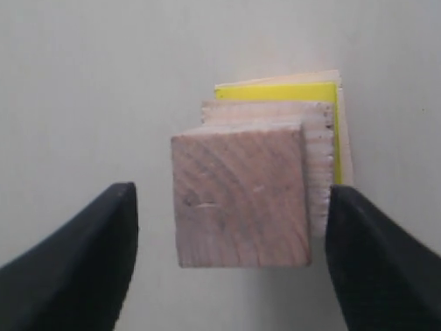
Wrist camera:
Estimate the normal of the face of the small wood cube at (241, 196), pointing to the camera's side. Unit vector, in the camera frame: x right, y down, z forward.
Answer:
x=-0.19, y=0.11, z=-0.98
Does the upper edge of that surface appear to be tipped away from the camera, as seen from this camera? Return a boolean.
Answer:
False
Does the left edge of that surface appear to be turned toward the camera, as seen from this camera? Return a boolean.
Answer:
False
